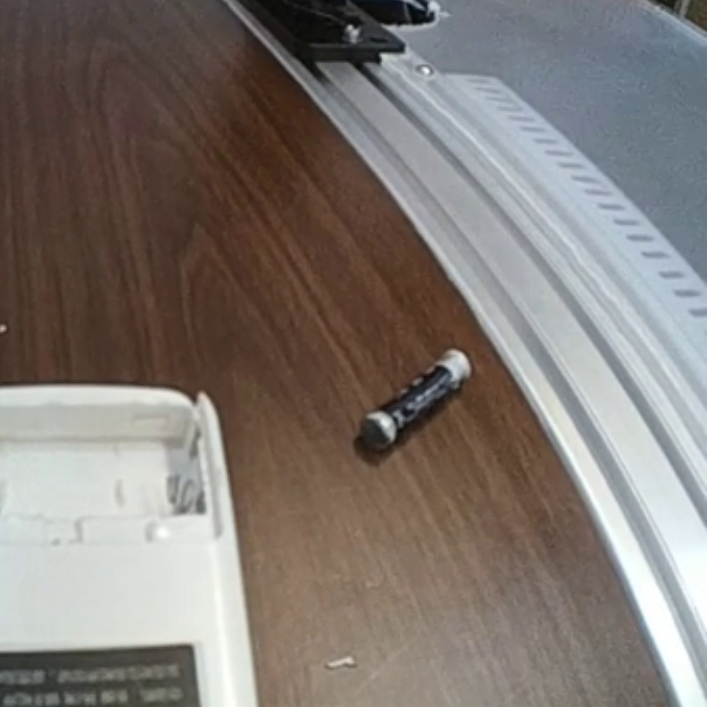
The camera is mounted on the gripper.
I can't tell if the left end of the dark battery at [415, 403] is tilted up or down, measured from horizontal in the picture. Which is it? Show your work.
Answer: Ends: left [360, 445]; right [469, 359]
Result: down
